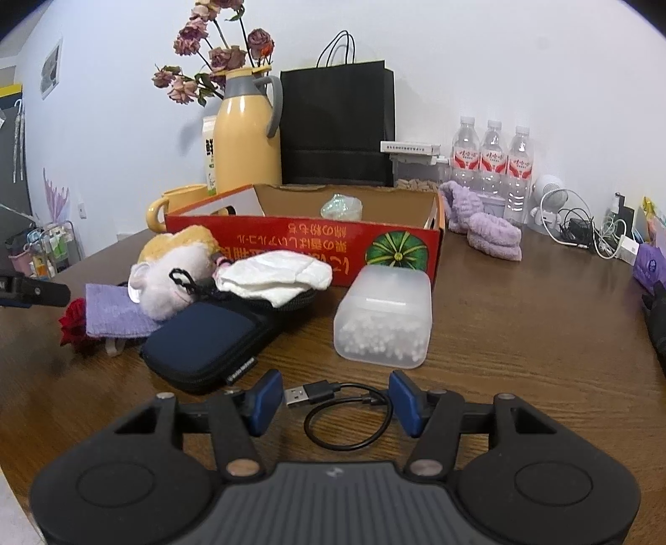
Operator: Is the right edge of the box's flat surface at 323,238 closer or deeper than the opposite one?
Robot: Closer.
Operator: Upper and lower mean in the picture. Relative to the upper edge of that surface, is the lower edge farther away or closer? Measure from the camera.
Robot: Farther away.
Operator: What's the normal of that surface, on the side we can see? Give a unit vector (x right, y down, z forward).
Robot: [-0.29, 0.42, -0.86]
